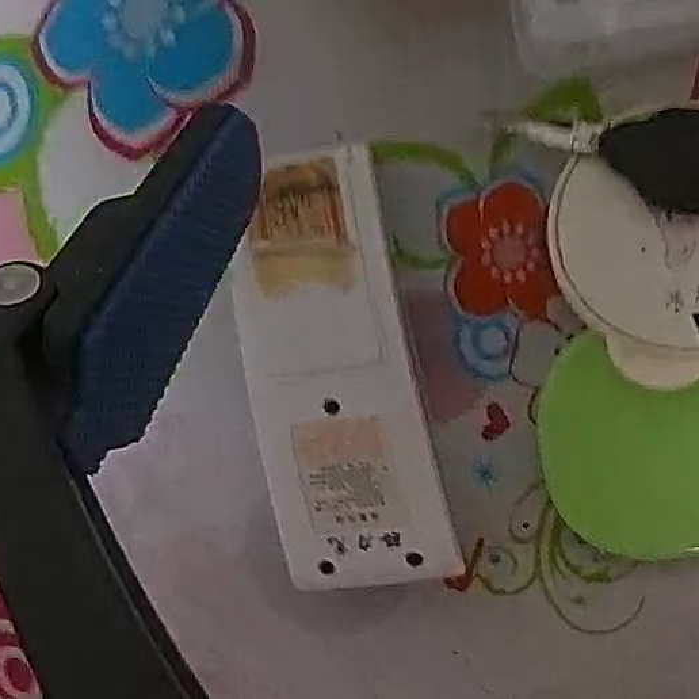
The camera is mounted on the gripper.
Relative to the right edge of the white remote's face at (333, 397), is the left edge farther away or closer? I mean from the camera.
farther away
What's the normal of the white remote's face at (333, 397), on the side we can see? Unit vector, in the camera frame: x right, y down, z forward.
[-0.22, -0.02, -0.98]
